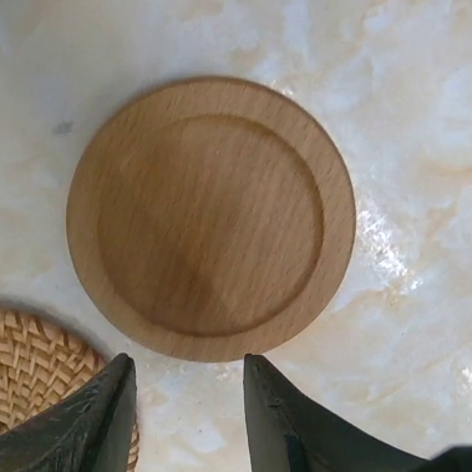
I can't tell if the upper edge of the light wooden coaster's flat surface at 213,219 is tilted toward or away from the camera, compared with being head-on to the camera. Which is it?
toward
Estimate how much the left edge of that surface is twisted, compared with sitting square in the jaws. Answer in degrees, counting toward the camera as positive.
1
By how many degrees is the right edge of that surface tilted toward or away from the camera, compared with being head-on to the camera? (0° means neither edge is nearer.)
3 degrees away
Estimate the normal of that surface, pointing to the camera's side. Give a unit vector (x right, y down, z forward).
(0.09, 0.23, -0.97)
